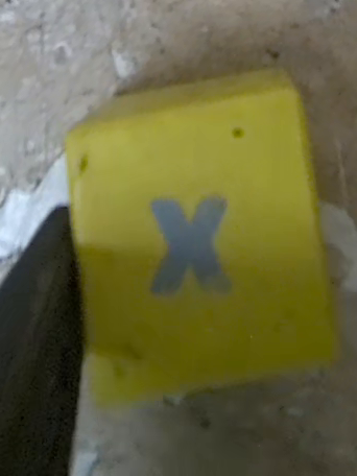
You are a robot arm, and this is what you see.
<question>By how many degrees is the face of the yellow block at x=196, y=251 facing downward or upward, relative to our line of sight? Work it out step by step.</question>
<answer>Normal (right, down, forward): x=-0.04, y=0.35, z=-0.94
Result: 21° downward.</answer>
